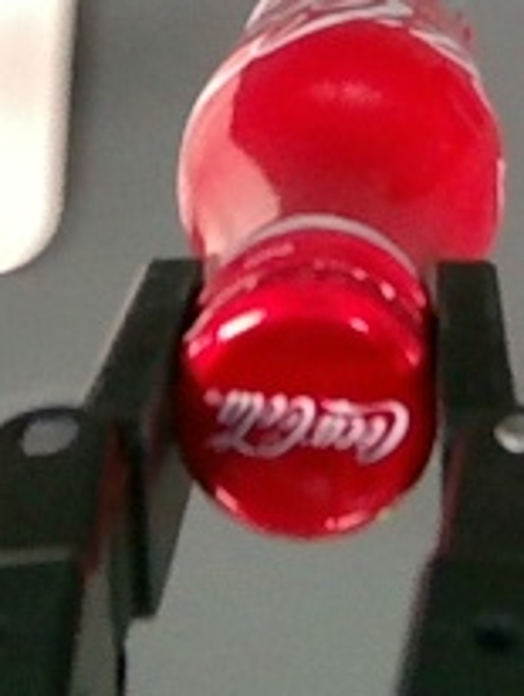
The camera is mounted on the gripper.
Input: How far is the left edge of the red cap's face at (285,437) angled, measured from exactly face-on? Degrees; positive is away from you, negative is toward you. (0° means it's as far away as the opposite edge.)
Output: 8
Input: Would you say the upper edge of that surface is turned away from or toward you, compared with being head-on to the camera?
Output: Toward.
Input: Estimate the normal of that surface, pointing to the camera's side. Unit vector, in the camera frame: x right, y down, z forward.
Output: [-0.14, 0.41, -0.90]
